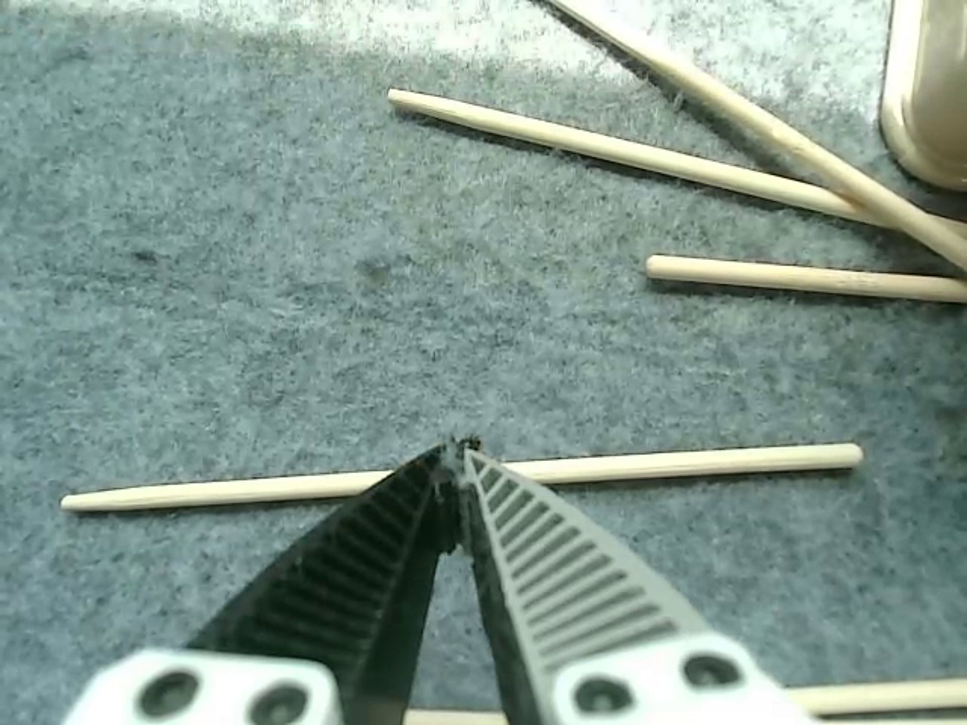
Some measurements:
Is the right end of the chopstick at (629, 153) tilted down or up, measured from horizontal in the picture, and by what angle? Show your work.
Ends: right (894, 216); left (388, 95)
Result: down by 13 degrees
